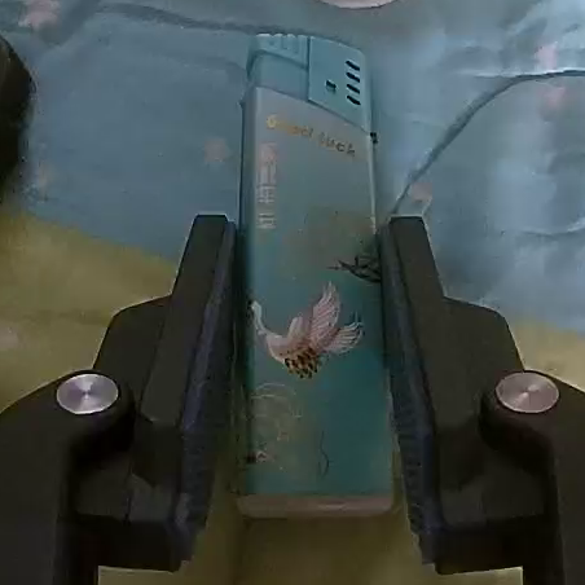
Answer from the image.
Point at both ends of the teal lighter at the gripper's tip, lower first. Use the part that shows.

(320, 517) and (307, 32)

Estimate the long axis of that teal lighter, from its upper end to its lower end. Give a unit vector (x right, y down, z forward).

[0.01, 0.92, -0.39]

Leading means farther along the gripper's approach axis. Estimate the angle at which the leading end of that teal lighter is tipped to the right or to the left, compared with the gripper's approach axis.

left by 2°

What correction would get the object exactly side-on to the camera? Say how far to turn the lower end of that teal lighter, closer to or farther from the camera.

turn it farther from the camera by 27°

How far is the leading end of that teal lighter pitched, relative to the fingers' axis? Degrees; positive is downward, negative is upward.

-33

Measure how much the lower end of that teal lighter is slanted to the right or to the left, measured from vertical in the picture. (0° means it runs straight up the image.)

right by 2°

